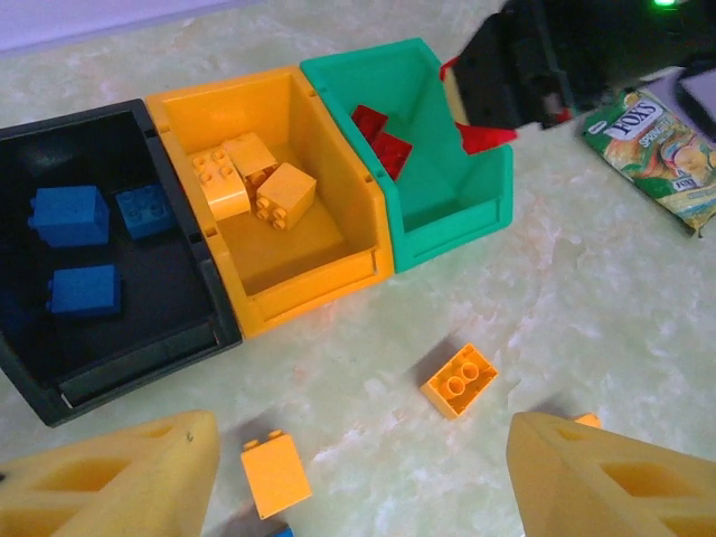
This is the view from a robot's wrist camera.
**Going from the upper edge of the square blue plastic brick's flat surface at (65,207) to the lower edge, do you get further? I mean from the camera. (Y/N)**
N

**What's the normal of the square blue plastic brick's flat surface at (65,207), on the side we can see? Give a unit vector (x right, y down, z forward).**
x=0.17, y=-0.42, z=-0.89

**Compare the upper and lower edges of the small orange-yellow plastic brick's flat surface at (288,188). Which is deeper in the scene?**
the upper edge

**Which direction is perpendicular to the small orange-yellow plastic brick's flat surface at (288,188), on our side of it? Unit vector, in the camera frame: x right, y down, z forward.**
x=0.17, y=-0.44, z=-0.88

